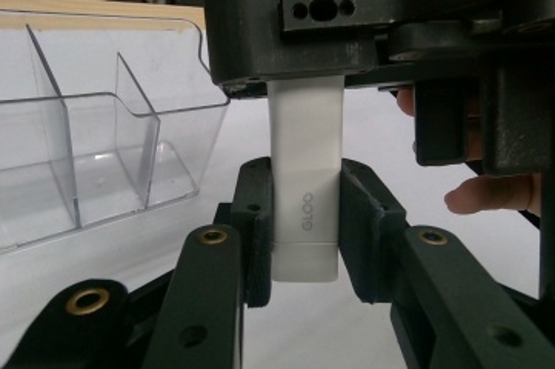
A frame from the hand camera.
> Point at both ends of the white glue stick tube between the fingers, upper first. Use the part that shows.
(308, 77) and (304, 280)
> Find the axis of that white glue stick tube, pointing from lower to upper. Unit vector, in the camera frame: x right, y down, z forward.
(0.00, -0.97, -0.24)
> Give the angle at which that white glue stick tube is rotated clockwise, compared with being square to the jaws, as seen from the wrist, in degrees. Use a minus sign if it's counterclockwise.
0
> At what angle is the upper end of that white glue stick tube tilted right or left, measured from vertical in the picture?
Right by 1°
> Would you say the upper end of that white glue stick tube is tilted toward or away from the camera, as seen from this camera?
Toward
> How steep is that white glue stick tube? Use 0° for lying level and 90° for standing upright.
50°
